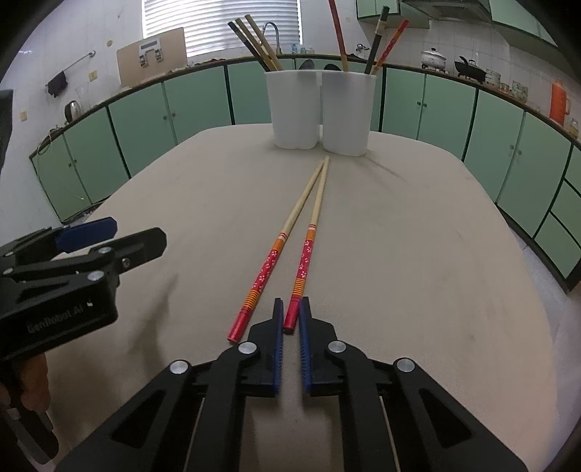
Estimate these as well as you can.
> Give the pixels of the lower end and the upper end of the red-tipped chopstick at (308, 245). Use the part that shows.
(287, 333) and (328, 156)
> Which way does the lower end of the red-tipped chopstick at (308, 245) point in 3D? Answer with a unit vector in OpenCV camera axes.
(-0.22, 0.66, -0.72)
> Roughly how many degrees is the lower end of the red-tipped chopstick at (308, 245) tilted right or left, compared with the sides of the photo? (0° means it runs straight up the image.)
13° left
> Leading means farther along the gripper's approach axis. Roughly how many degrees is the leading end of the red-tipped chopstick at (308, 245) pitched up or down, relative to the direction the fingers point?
30° up
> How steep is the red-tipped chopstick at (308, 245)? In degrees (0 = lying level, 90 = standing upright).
0°
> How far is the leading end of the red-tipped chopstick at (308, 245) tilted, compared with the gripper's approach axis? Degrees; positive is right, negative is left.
14
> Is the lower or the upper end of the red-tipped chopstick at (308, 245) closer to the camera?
Lower
